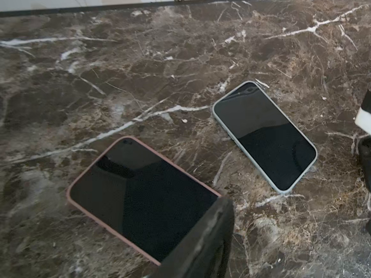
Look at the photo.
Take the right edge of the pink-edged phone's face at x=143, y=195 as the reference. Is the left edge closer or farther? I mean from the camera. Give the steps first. Normal (right, down, forward): (-0.23, -0.33, -0.92)
Result: Farther
